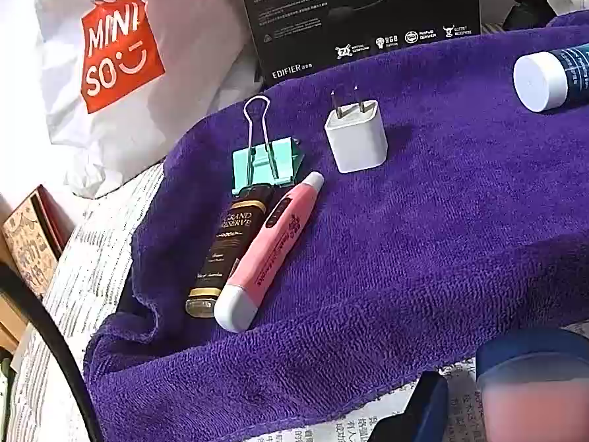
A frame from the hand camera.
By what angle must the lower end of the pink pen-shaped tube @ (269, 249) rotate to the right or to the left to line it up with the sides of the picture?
Turn it right by 31°
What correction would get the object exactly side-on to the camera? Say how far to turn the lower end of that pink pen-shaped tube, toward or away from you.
Turn it away from me by 30°
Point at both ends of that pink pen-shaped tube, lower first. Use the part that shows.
(225, 329) and (319, 173)
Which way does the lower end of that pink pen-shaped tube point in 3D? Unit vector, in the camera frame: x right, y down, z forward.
[-0.46, 0.70, -0.55]
